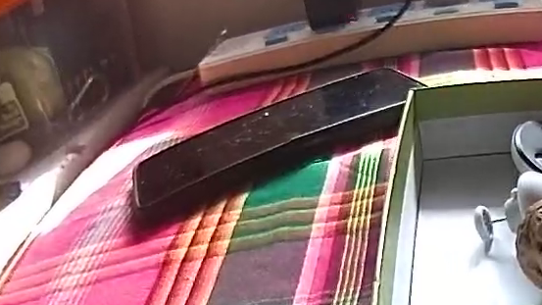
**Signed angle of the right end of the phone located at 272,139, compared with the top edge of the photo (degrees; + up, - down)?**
22

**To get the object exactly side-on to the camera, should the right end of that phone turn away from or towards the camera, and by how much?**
turn it towards the camera by 9 deg

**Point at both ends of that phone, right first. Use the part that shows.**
423,87 and 127,207

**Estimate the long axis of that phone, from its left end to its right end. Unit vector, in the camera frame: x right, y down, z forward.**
(0.93, -0.35, 0.14)

